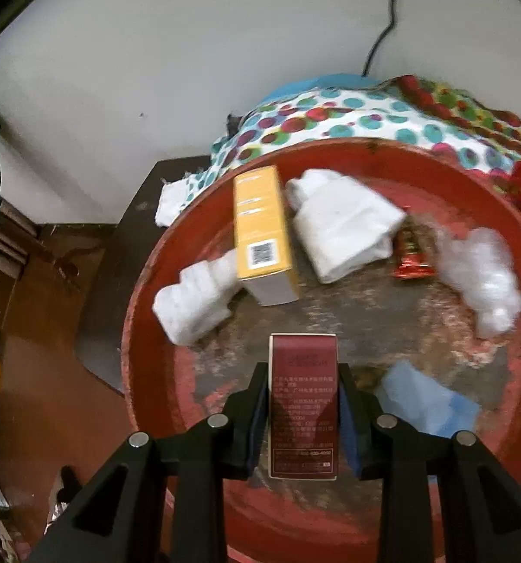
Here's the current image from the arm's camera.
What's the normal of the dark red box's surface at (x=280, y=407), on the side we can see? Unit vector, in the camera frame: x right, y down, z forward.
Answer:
x=-0.11, y=-0.42, z=-0.90
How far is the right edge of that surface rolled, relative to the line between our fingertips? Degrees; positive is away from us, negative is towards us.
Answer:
1
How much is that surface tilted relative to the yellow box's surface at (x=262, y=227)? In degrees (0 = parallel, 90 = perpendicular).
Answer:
9°
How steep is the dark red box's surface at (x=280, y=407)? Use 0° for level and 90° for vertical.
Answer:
10°
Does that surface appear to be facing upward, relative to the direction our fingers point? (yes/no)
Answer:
yes
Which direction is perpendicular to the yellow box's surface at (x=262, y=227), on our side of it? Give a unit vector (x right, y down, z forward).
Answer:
x=-0.27, y=-0.38, z=-0.88
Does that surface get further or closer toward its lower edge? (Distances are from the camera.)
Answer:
closer
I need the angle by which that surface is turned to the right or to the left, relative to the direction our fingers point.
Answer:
10° to the left
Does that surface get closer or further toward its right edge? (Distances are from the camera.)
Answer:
closer
